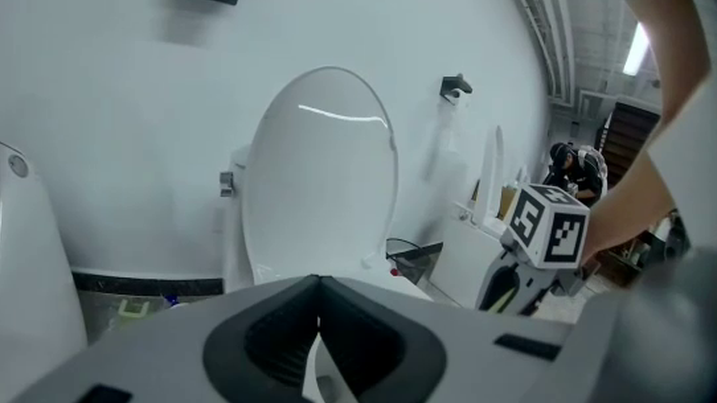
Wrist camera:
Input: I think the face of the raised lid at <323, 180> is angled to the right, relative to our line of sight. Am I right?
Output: yes
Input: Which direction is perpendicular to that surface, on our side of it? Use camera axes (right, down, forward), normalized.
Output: x=0.63, y=0.21, z=-0.75
